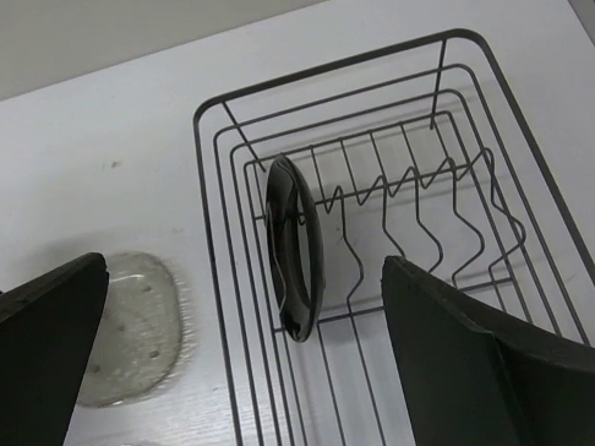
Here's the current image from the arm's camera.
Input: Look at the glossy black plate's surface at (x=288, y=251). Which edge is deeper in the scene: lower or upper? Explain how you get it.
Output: Normal (right, down, forward): (-0.94, 0.08, -0.32)
Result: the lower edge
